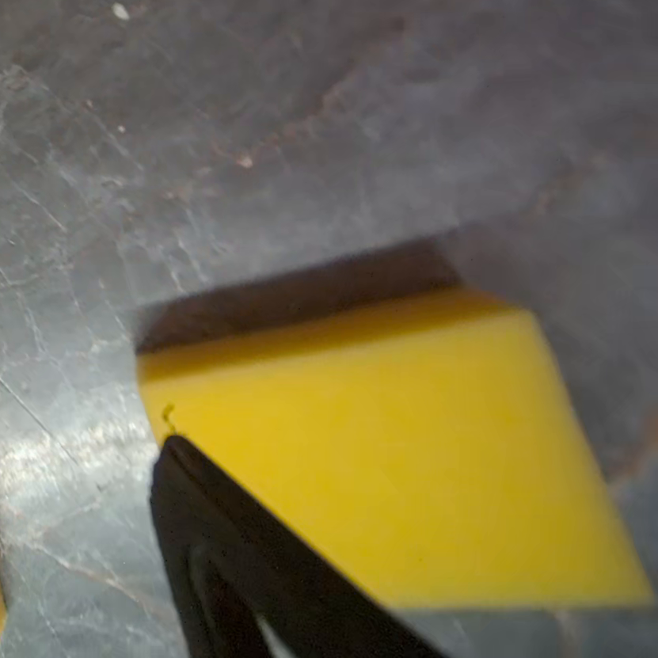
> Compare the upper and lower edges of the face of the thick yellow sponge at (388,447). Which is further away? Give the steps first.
Normal (right, down, forward): (0.25, 0.27, -0.93)
Result: lower
